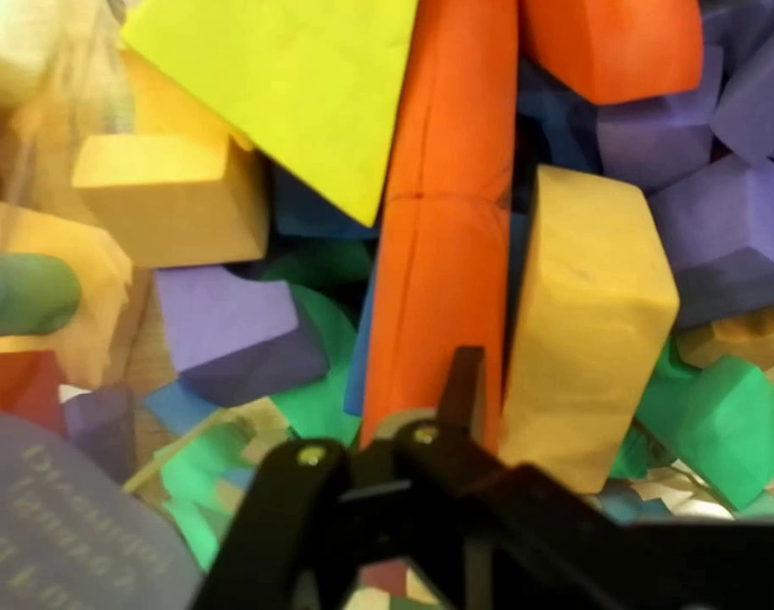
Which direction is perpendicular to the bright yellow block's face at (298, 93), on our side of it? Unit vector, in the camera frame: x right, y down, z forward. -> (0.25, 0.26, -0.93)
